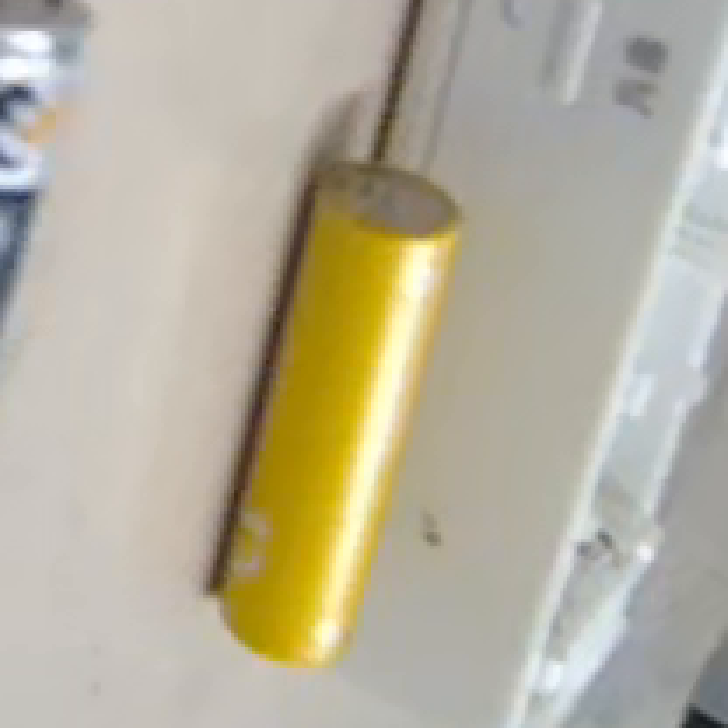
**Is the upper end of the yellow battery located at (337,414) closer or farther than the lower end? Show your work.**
Ends: upper (394,170); lower (279,663)
Axis, lower to upper (right, down, forward): [0.23, -0.83, -0.52]
Result: Closer.

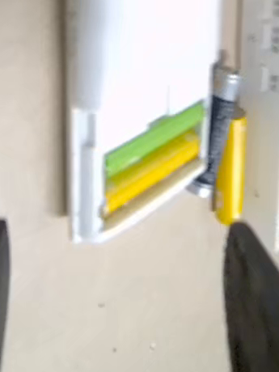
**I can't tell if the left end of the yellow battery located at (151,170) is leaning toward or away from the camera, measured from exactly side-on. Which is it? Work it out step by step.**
Ends: left (102,202); right (200,138)
Axis, right to left (right, down, forward): [-0.66, 0.39, -0.64]
Result: Toward the camera.

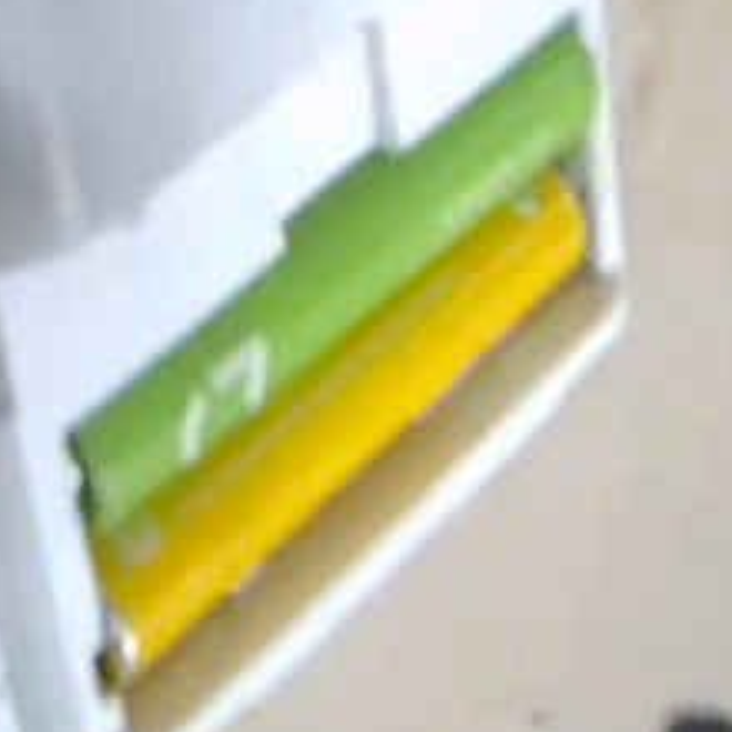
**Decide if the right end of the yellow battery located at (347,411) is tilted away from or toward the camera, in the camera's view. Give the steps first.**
Ends: right (587,200); left (97,630)
Axis, left to right (right, down, forward): [0.67, -0.52, 0.53]
Result: Away from the camera.

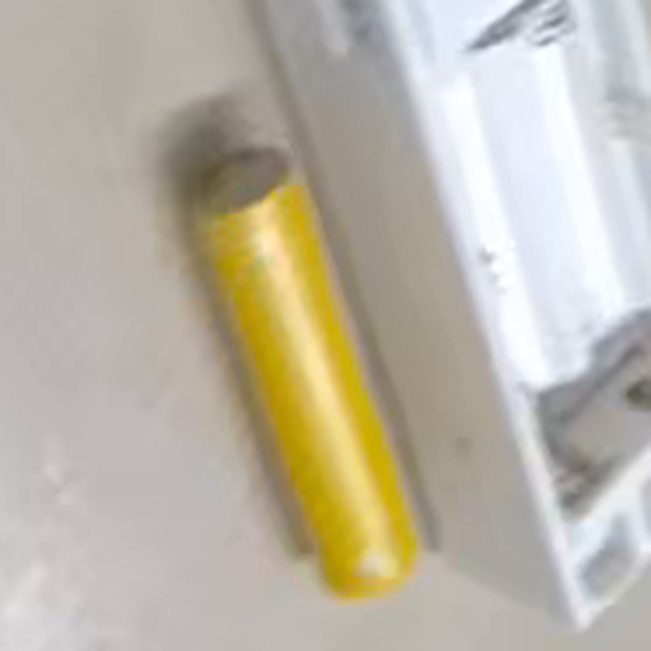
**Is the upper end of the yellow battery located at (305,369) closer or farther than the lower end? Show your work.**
Ends: upper (231,152); lower (380,592)
Axis, lower to upper (right, down, forward): [-0.31, -0.81, -0.50]
Result: Closer.

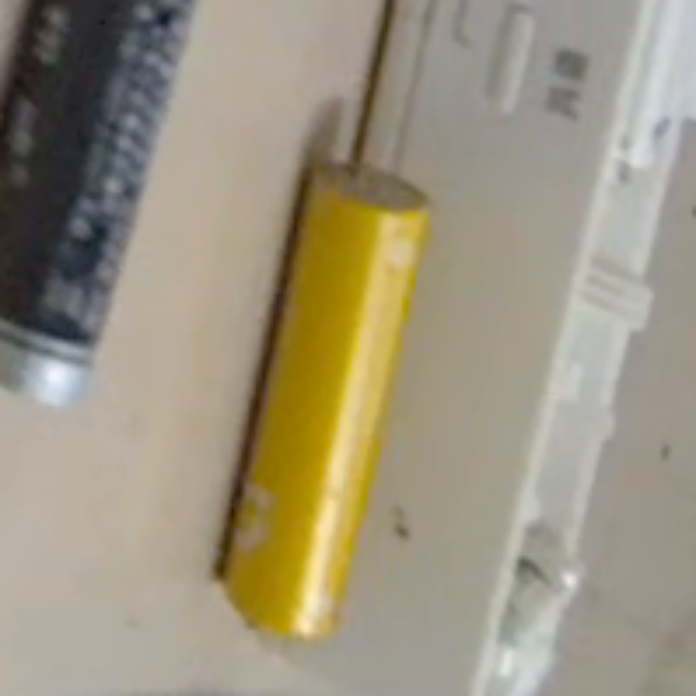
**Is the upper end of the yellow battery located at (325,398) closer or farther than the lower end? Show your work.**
Ends: upper (377,168); lower (271,634)
Axis, lower to upper (right, down, forward): [0.25, -0.90, -0.35]
Result: Closer.

